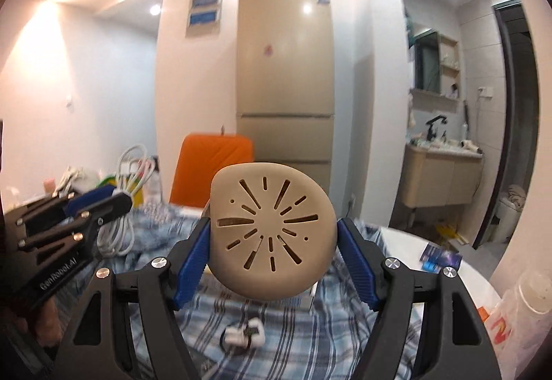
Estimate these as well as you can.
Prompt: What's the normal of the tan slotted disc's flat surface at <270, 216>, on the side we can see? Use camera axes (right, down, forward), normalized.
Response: [0.03, -0.36, -0.93]

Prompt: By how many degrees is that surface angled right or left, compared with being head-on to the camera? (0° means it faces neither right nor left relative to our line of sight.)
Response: 0 degrees.

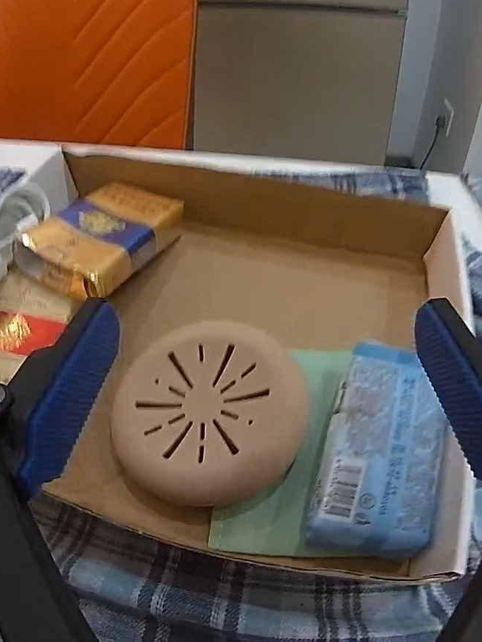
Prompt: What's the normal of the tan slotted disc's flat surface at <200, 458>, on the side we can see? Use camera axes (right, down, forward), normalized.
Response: [-0.22, -0.53, -0.82]

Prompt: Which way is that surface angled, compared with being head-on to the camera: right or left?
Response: Left.

